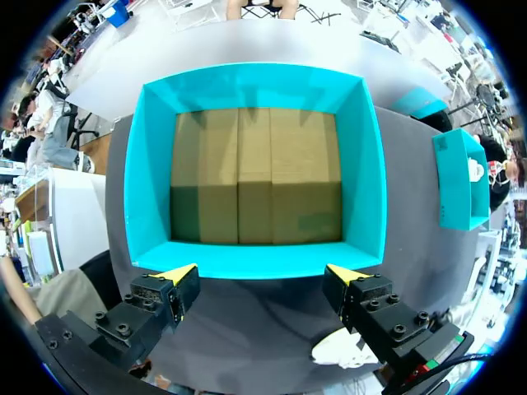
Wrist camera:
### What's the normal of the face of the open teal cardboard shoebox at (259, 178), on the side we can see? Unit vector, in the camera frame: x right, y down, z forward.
x=0.02, y=-0.01, z=-1.00

